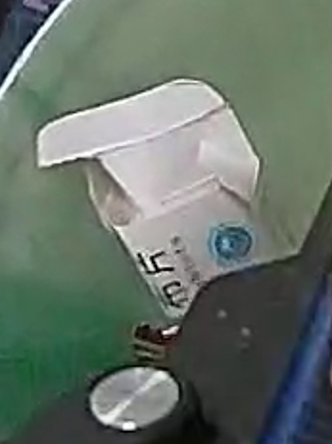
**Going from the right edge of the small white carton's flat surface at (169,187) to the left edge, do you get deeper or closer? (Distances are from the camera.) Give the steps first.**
Normal (right, down, forward): [-0.17, 0.31, -0.94]
Result: Deeper.

